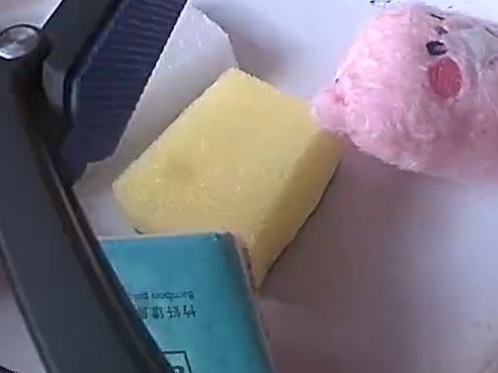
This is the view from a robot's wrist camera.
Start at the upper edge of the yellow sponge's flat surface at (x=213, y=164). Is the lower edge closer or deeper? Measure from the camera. Closer
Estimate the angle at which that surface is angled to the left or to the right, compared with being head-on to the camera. 13 degrees left
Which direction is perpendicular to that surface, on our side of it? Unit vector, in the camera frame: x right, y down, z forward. [-0.16, -0.49, -0.86]
